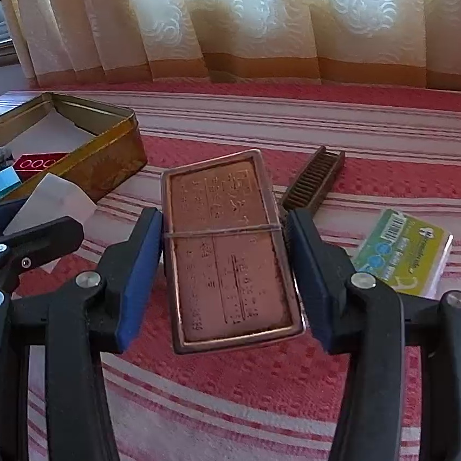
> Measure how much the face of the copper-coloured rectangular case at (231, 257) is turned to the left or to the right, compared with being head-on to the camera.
Left by 9 degrees.
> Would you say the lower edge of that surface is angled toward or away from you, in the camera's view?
Toward.
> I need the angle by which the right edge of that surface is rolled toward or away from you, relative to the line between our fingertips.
Toward by 10 degrees.
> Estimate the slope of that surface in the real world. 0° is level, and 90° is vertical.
21 degrees.
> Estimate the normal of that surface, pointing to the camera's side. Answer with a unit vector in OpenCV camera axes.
x=-0.15, y=-0.38, z=-0.91
